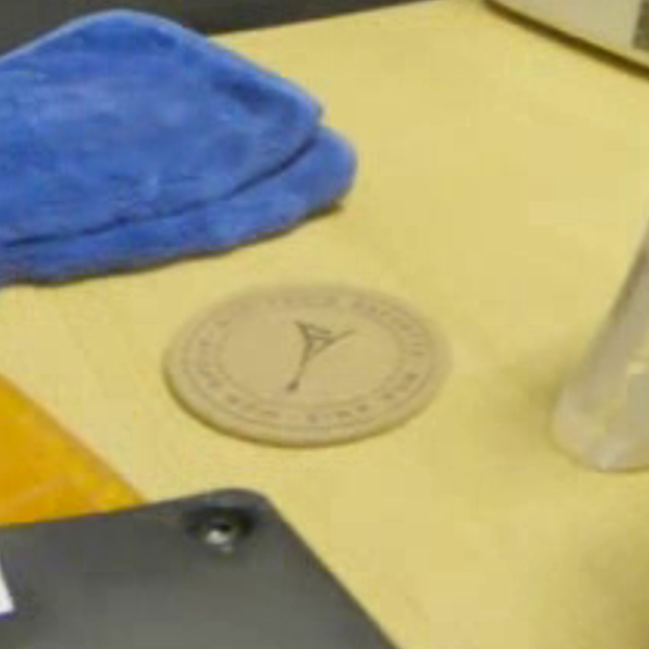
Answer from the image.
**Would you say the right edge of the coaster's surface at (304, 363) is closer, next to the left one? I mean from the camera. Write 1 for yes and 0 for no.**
0

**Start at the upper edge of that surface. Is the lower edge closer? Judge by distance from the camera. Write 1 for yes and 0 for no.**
1

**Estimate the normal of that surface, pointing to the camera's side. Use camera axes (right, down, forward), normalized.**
(0.11, -0.79, -0.61)

